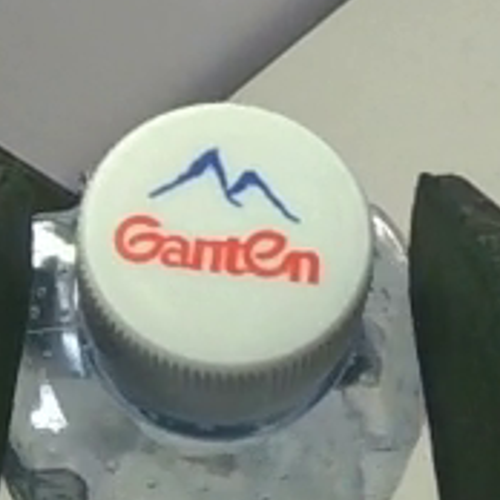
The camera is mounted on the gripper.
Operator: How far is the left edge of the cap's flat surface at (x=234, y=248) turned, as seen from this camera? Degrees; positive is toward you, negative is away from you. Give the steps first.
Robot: Normal (right, down, forward): x=0.10, y=-0.45, z=-0.89
Result: 5
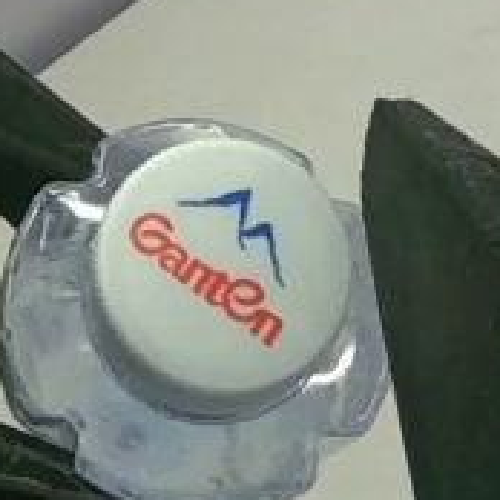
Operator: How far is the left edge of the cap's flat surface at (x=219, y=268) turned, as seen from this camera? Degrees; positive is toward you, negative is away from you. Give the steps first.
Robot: Normal (right, down, forward): x=0.12, y=-0.16, z=-0.98
Result: 5
